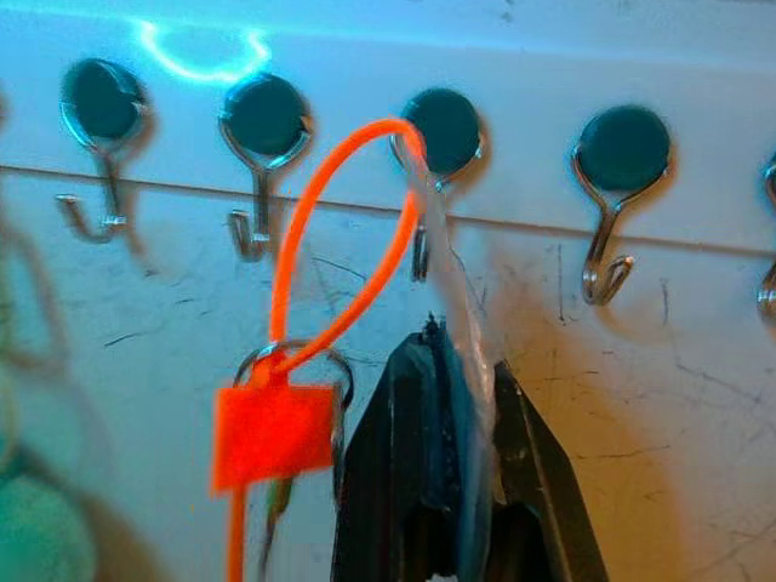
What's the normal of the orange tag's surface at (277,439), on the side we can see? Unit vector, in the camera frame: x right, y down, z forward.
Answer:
[0.17, -0.03, -0.99]
